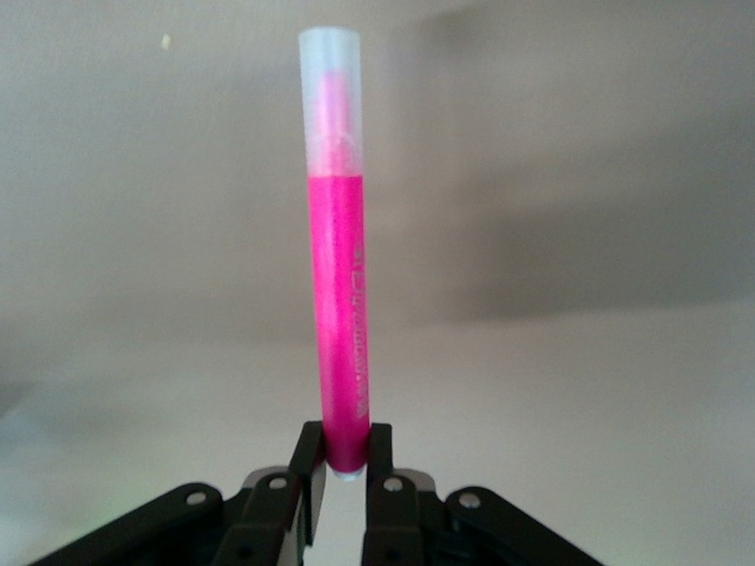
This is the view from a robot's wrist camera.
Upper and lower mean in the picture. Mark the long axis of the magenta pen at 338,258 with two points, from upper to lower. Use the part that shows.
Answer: 325,27 and 351,475
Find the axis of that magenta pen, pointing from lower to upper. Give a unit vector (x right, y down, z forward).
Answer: [-0.04, -0.97, -0.26]
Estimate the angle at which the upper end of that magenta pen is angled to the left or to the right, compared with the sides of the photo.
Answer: Left by 3 degrees
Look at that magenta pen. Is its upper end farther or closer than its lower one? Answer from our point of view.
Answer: Closer
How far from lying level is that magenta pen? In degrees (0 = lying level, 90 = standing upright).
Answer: 20 degrees
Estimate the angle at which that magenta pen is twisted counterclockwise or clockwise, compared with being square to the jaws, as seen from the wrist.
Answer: CCW by 1 degree
